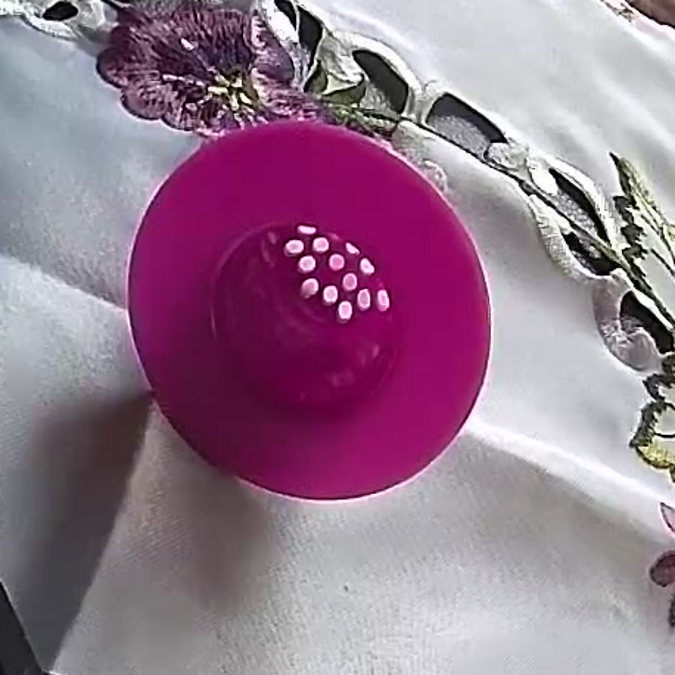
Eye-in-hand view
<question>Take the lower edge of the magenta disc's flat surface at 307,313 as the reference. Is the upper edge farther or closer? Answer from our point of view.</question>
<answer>closer</answer>
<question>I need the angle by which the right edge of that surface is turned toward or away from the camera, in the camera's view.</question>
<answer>toward the camera by 12°</answer>
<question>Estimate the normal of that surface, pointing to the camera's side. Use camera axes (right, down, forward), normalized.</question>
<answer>x=-0.18, y=0.29, z=-0.94</answer>
